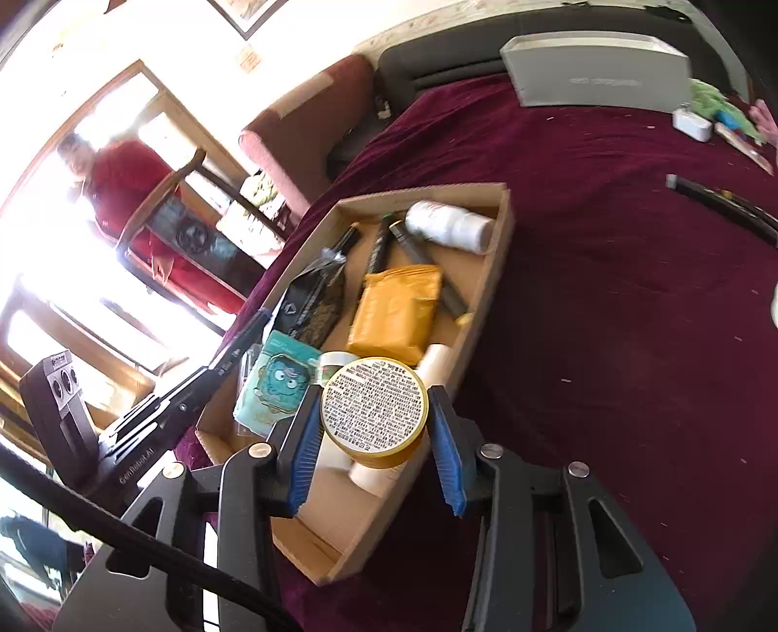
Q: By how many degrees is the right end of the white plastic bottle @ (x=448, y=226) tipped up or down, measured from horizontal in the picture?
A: down by 16 degrees
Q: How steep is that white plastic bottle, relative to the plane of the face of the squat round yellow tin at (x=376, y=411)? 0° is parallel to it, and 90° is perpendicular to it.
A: 10 degrees
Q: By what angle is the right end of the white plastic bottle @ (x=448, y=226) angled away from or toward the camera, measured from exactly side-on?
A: toward the camera by 35 degrees
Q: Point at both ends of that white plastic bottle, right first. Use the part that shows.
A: (x=491, y=239) and (x=406, y=214)
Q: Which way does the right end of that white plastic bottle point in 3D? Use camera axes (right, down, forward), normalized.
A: x=0.67, y=0.41, z=-0.62
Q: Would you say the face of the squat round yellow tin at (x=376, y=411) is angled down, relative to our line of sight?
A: nope
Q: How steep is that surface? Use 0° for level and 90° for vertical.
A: 26 degrees
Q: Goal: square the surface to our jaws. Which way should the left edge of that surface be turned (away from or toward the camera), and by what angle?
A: turn it toward the camera by 4 degrees
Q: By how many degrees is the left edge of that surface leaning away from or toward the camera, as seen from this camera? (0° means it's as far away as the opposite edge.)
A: away from the camera by 3 degrees
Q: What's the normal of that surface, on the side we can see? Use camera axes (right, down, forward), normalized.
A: x=-0.02, y=-0.67, z=-0.74
